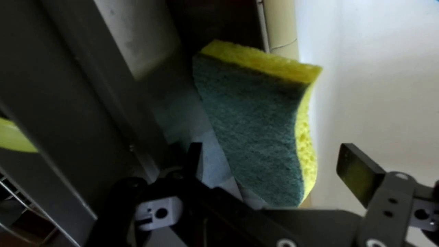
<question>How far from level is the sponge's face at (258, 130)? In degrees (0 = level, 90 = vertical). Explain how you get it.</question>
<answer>Normal (right, down, forward): x=-0.64, y=0.60, z=-0.48
Up: x=-0.31, y=0.57, z=-0.76
Result: 25°</answer>
